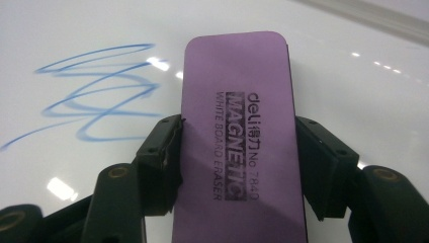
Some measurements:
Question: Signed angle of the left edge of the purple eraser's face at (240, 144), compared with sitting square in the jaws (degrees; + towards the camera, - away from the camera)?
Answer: -7

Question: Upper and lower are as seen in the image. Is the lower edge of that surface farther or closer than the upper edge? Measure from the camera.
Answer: closer

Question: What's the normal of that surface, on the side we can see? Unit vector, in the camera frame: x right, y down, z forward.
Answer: x=-0.12, y=-0.24, z=-0.96

